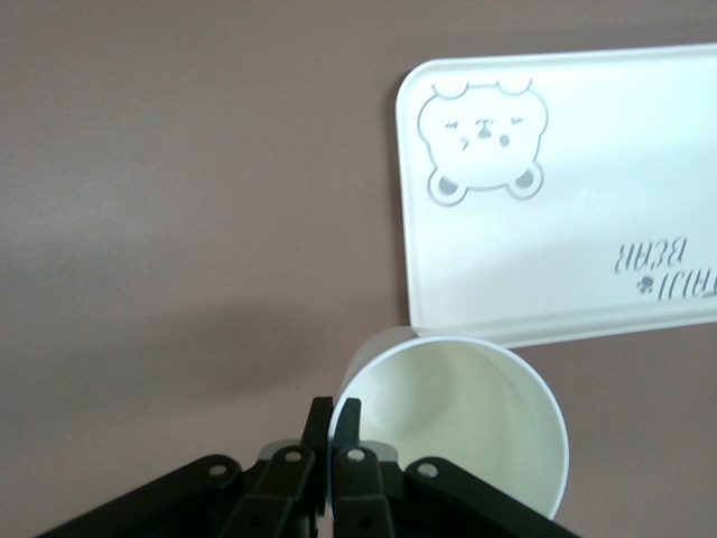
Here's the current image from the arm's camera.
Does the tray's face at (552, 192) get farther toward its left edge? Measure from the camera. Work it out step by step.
Normal (right, down, forward): x=0.11, y=0.15, z=-0.98
Result: no
